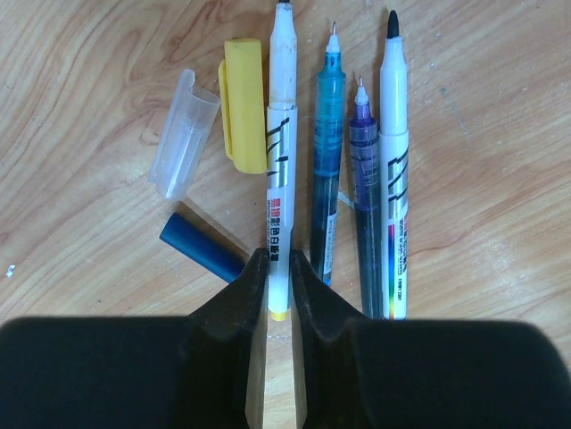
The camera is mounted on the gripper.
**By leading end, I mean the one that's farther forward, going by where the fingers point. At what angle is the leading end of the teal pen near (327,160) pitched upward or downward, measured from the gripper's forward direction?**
73 degrees upward

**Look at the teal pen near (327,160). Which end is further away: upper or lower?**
The lower end

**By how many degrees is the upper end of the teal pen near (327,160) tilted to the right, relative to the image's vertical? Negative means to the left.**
3

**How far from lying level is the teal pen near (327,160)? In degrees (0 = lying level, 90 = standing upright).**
1 degree

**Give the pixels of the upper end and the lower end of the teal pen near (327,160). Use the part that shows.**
(334,22) and (319,284)

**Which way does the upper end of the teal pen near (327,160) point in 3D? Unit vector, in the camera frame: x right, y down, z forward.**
(-0.01, -0.84, -0.54)

